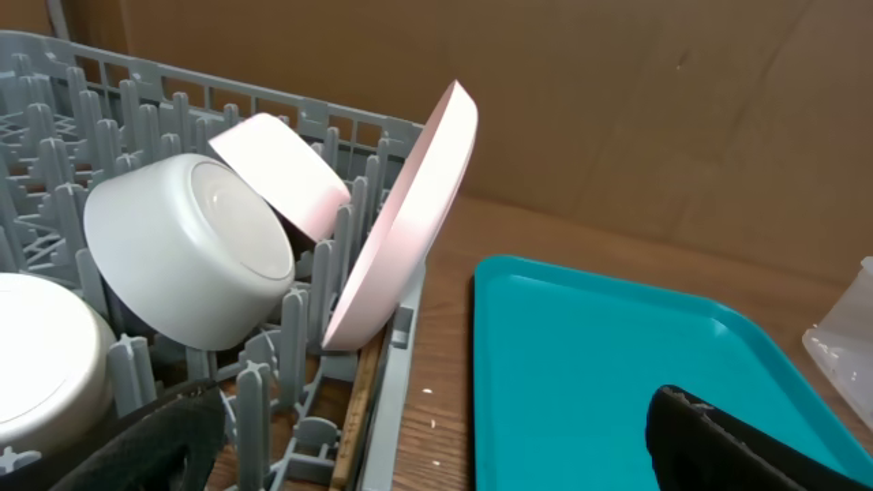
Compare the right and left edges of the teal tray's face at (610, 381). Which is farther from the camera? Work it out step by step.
Normal (right, down, forward): (0.21, -0.84, -0.50)
Result: right
